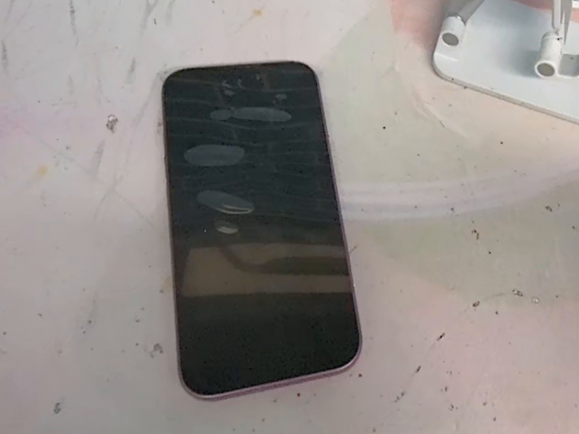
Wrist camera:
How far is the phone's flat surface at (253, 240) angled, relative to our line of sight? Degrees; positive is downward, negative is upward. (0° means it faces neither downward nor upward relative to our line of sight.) -23
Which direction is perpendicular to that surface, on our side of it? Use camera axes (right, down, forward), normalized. [-0.04, -0.43, -0.90]
